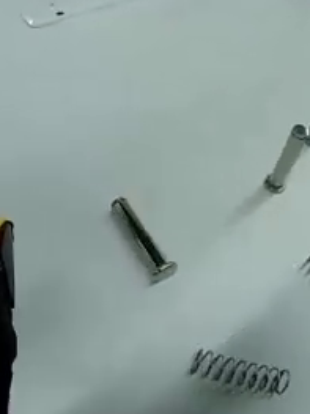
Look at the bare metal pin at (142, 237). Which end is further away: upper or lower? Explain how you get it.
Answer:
Ends: lower (169, 276); upper (117, 198)
Axis, upper to lower (right, down, forward): (0.51, 0.75, -0.41)
Result: The upper end.
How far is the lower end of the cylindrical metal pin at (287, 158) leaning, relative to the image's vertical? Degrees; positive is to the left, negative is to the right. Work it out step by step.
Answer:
Ends: lower (270, 190); upper (303, 126)
Result: 27
